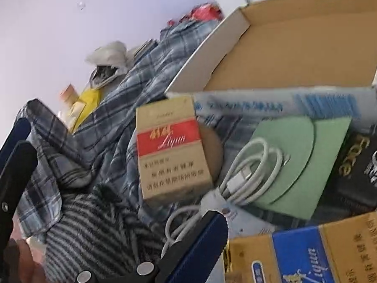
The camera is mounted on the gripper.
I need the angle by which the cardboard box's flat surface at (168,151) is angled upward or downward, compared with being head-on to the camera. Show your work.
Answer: Normal (right, down, forward): x=-0.20, y=-0.54, z=-0.82
Result: upward by 31 degrees
